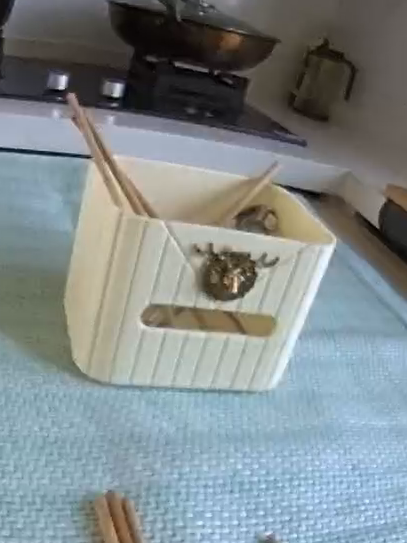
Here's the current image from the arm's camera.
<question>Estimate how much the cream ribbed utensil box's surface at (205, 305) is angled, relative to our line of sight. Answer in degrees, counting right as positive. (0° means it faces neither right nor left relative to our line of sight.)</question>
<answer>17</answer>
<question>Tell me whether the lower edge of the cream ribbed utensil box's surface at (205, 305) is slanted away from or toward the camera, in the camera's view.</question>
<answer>Away.</answer>
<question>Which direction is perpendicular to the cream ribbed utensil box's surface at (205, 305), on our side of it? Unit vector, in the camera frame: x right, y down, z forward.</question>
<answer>(0.25, 0.48, -0.84)</answer>
